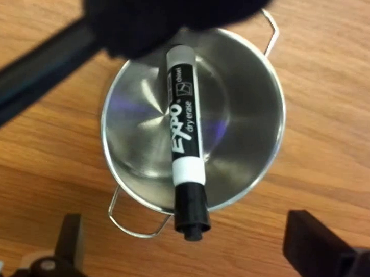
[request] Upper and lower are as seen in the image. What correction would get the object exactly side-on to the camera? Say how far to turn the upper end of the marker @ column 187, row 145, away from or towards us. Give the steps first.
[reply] Ends: upper column 182, row 45; lower column 191, row 241
Axis, lower to upper (right, down, forward): x=-0.05, y=-0.88, z=0.47
Result: Turn it towards us by 29 deg
